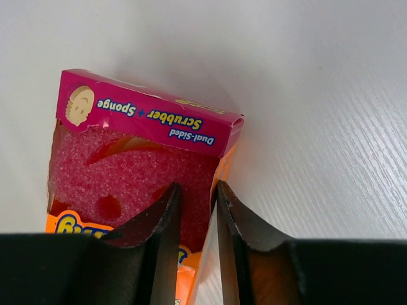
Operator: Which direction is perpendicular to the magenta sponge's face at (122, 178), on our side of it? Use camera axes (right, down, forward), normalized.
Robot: [-0.22, 0.20, -0.96]
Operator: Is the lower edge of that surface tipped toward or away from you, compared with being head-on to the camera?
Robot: Away.
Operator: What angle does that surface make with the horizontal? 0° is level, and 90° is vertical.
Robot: 8 deg.
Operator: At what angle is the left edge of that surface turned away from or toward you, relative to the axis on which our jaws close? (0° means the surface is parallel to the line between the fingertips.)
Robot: Away by 13 deg.
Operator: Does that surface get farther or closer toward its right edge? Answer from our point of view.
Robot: Closer.
